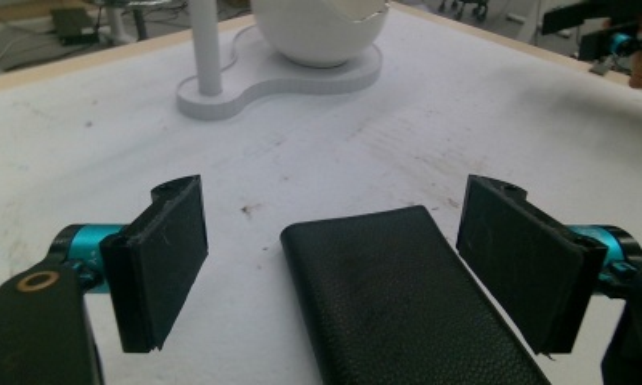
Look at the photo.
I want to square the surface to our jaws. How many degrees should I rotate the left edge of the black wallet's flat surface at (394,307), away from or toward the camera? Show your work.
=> Normal (right, down, forward): [0.12, -0.72, -0.68]
Line between the fingertips: [1.00, 0.00, 0.05]
Result: Turn it 5° away from the camera
